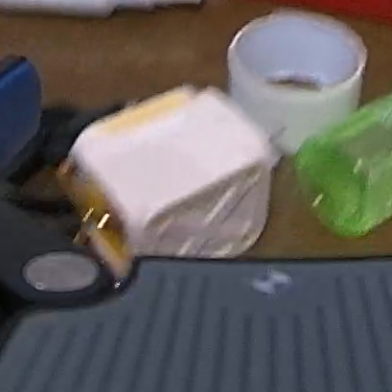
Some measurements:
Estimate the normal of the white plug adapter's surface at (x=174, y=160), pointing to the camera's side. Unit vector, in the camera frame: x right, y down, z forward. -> (0.01, -0.66, -0.75)
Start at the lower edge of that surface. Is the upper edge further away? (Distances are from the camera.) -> Yes.
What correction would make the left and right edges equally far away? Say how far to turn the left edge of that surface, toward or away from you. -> 0 deg.
